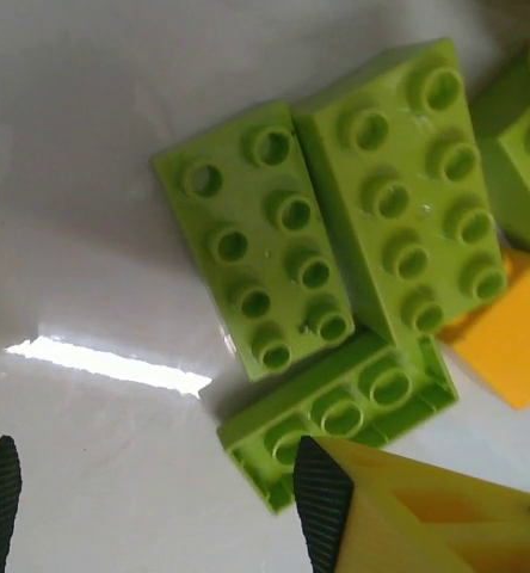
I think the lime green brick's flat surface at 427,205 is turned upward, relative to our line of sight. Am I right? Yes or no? No.
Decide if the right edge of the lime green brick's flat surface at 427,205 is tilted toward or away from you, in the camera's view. Away.
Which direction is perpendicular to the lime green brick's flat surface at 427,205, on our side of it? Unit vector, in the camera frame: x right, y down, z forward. (0.34, 0.33, -0.88)
